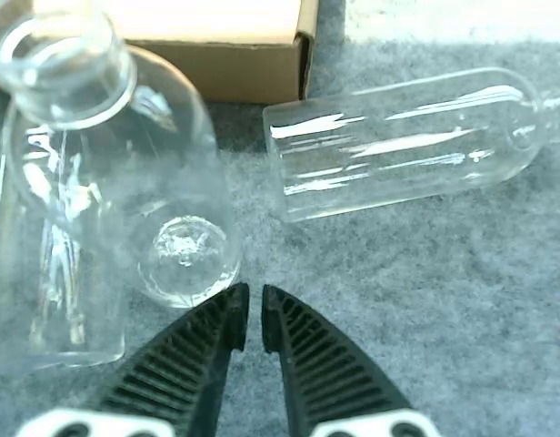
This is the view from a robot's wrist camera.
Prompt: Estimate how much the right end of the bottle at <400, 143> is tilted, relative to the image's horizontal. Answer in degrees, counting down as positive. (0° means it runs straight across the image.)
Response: -13

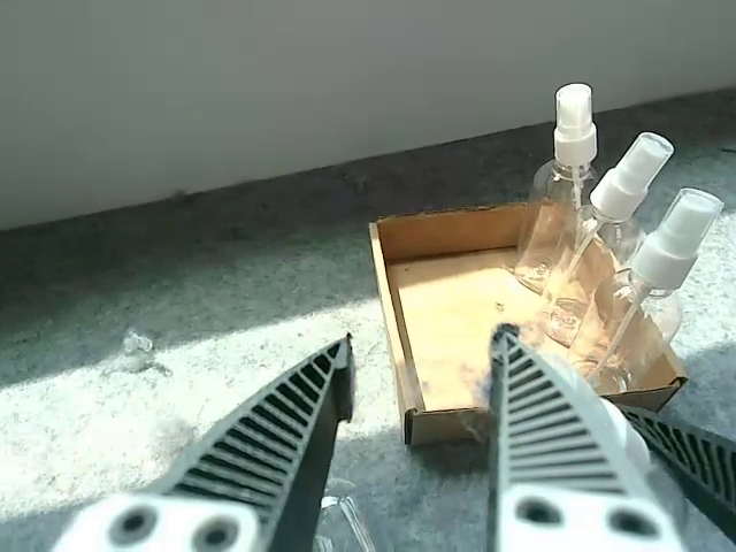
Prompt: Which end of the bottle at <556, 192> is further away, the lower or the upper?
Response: lower

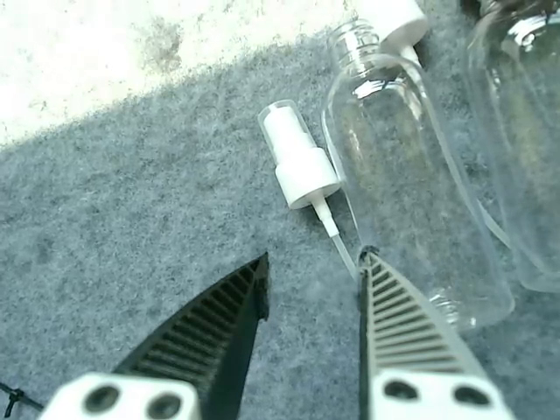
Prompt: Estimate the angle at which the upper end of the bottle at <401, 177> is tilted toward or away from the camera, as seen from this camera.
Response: 6° away

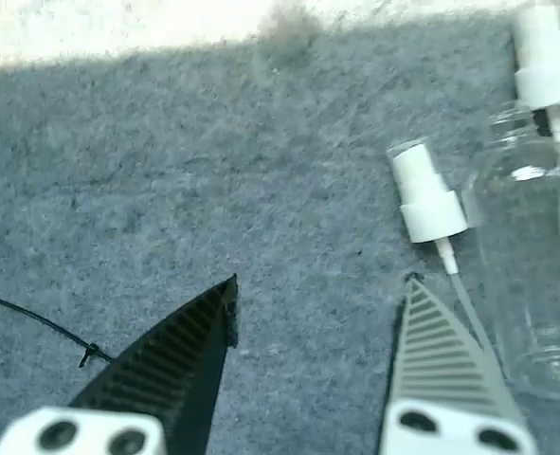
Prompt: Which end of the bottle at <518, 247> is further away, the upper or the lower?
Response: lower

